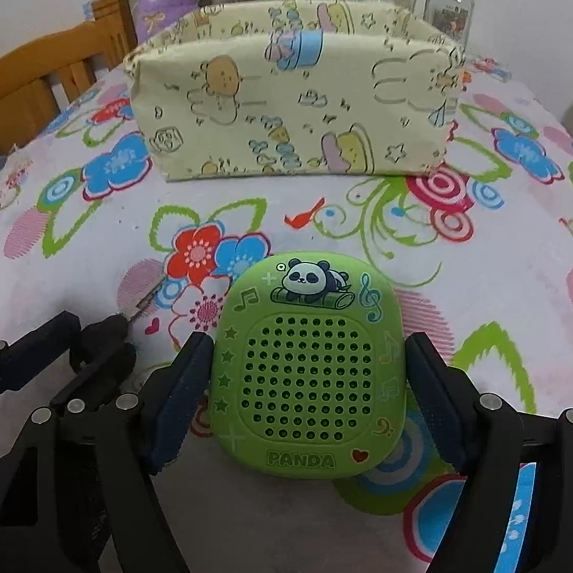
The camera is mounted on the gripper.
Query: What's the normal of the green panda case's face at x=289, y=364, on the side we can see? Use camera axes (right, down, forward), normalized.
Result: x=-0.09, y=-0.45, z=-0.89
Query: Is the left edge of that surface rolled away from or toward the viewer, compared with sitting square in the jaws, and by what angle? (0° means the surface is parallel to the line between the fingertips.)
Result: 2 deg away
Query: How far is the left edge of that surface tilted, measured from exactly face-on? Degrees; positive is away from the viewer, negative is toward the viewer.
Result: 5
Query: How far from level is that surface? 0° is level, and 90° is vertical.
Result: 4 deg
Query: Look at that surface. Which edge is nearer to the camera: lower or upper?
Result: lower
